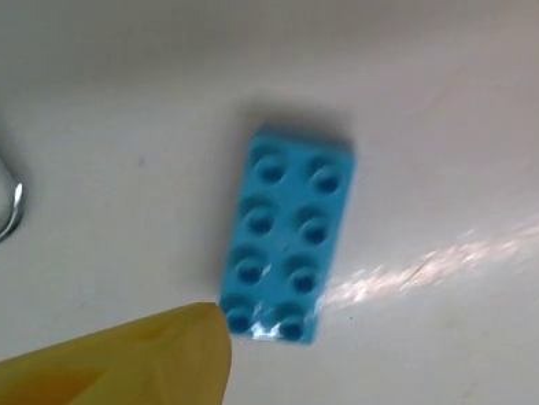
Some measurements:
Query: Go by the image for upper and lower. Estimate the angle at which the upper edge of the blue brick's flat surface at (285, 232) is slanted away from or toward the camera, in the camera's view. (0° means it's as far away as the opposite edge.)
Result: Toward by 22 degrees
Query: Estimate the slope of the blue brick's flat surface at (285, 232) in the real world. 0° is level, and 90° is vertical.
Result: 1 degree
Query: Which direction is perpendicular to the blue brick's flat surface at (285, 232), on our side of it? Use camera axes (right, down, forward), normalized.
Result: x=-0.09, y=0.32, z=-0.94
